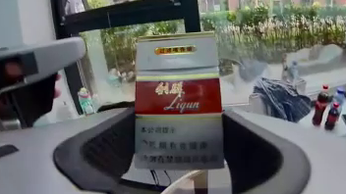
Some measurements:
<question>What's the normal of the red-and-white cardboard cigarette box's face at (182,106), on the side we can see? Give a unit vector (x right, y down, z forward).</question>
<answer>[-0.11, 0.03, -0.99]</answer>
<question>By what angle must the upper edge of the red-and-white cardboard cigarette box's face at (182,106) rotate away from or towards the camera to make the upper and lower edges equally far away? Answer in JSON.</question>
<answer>{"turn": "away", "degrees": 5}</answer>
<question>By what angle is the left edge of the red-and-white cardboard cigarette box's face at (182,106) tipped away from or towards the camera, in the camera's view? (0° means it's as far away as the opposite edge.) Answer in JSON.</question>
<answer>{"direction": "away", "degrees": 3}</answer>
